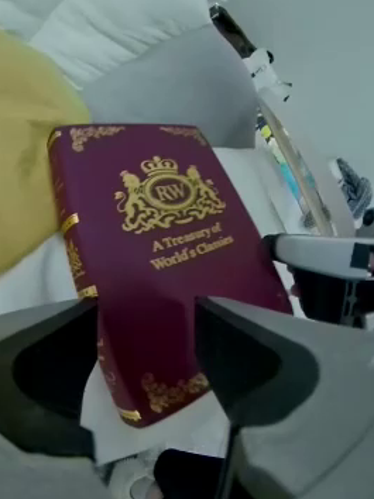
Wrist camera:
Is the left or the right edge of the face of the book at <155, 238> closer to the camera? The left edge
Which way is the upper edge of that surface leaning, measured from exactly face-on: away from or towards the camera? Away
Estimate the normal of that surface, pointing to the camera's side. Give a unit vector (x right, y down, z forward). (0.46, -0.30, -0.83)
